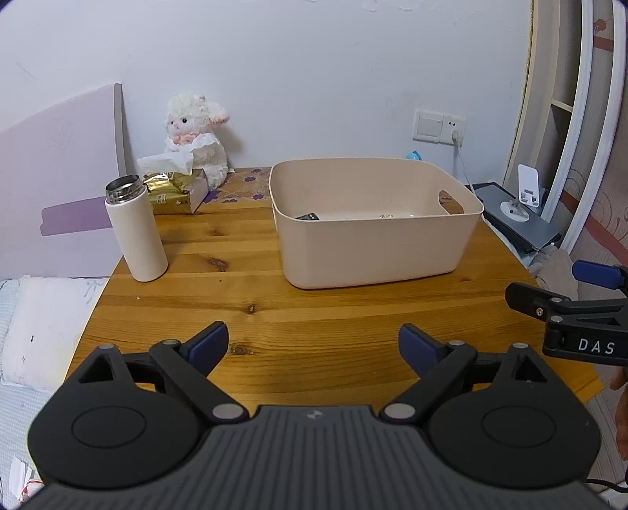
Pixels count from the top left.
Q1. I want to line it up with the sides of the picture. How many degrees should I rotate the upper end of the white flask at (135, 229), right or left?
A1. Turn it right by 17°.

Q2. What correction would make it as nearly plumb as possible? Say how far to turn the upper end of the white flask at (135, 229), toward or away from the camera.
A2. 0°.

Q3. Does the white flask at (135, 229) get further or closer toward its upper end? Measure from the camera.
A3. Closer.

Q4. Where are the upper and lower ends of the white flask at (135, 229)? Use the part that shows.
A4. (121, 176) and (153, 280)

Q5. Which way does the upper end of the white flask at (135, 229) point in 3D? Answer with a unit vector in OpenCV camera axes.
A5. (0.04, -0.80, -0.60)

